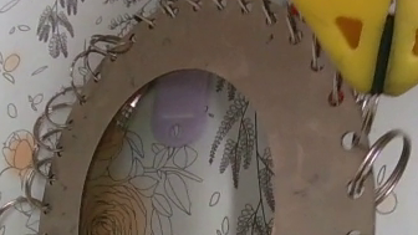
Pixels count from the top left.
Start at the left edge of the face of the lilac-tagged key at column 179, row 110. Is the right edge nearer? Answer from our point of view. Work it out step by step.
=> Normal (right, down, forward): [-0.34, -0.28, -0.90]
Result: yes
